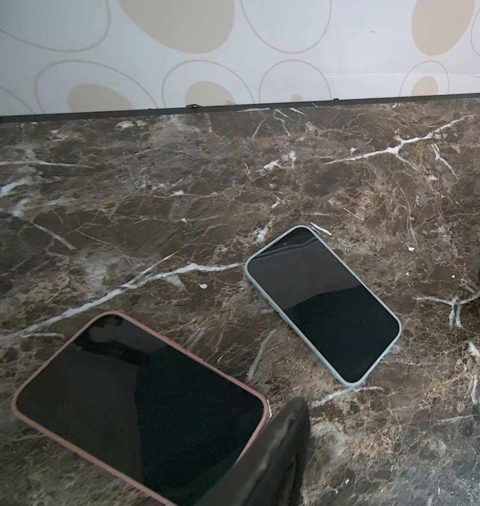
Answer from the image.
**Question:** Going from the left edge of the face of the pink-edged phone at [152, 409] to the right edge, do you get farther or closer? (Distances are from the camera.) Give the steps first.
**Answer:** Normal (right, down, forward): (-0.22, -0.46, -0.86)
Result: Closer

